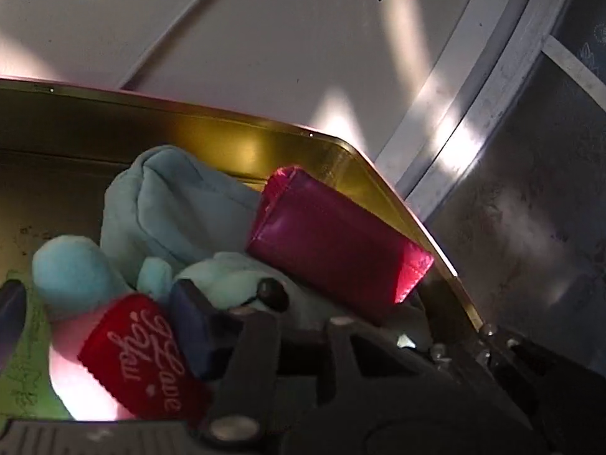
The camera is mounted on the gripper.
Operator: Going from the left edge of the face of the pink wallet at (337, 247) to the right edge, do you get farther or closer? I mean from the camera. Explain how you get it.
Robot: Normal (right, down, forward): x=0.21, y=0.10, z=-0.97
Result: Farther.
